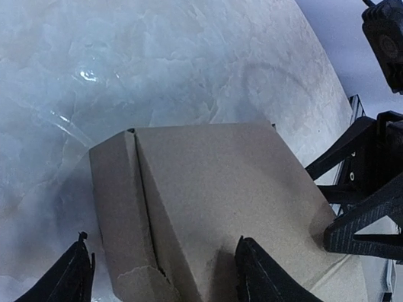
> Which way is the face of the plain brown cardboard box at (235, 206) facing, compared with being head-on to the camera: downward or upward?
Upward
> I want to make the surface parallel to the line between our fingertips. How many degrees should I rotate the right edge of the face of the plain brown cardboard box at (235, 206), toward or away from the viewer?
Turn it 22 degrees toward the viewer
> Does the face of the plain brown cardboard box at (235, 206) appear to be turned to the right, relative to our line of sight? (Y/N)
Y
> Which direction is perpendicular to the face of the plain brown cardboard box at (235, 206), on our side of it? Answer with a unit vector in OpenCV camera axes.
(0.45, -0.65, -0.61)
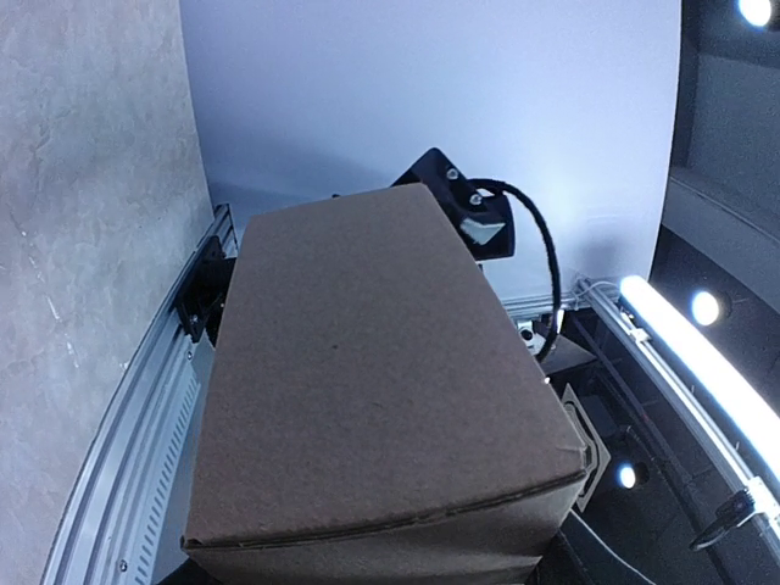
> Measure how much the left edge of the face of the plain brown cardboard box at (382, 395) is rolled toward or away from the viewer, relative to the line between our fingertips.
4 degrees away from the viewer
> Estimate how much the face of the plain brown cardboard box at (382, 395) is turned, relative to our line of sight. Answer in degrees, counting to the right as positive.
-8
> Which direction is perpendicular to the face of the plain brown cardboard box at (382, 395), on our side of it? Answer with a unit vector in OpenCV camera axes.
(-0.09, -0.80, -0.59)
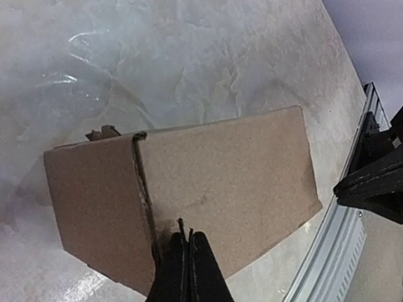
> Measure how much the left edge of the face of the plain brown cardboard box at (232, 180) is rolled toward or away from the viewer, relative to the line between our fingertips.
39 degrees toward the viewer
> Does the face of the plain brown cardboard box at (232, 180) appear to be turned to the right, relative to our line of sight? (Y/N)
Y
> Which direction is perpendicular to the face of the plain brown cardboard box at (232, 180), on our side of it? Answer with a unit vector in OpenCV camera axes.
(0.66, -0.09, -0.74)
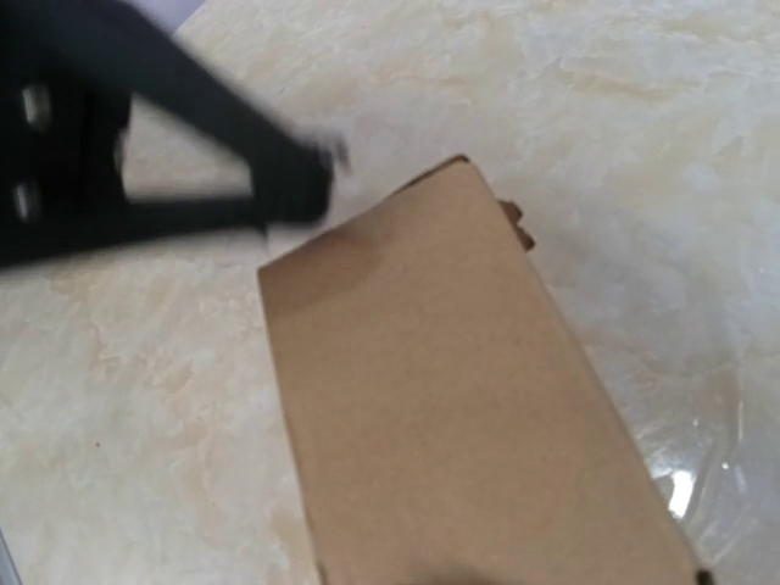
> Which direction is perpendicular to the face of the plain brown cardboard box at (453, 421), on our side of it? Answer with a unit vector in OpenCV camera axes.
(-0.40, -0.55, -0.73)
